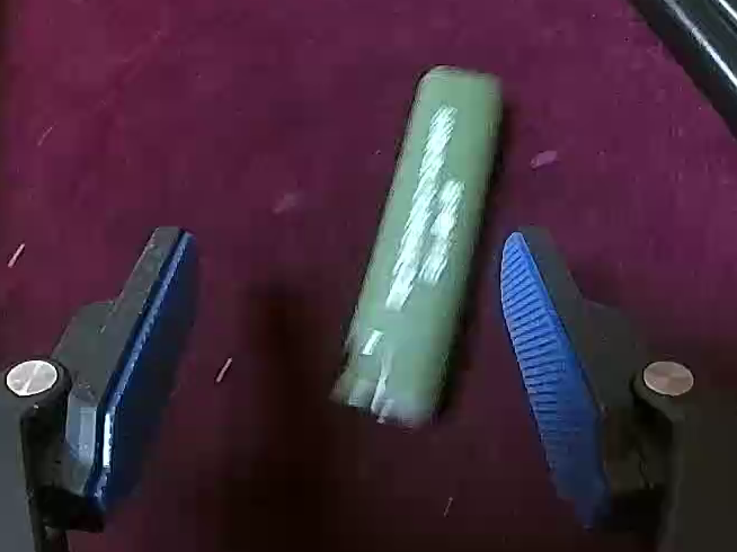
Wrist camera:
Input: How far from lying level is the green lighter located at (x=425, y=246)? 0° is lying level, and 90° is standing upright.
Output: 2°
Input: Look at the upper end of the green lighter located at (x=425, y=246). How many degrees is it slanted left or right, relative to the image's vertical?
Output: right by 13°
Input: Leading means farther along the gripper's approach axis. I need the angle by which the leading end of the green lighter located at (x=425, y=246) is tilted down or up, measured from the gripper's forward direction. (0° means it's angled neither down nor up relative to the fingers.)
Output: up by 42°
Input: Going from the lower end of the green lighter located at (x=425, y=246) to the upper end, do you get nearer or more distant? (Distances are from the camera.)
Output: more distant
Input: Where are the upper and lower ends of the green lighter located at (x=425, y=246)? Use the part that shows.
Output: (x=464, y=69) and (x=380, y=421)
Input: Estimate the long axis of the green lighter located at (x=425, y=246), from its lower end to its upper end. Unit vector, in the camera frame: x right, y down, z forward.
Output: [0.25, -0.93, 0.27]
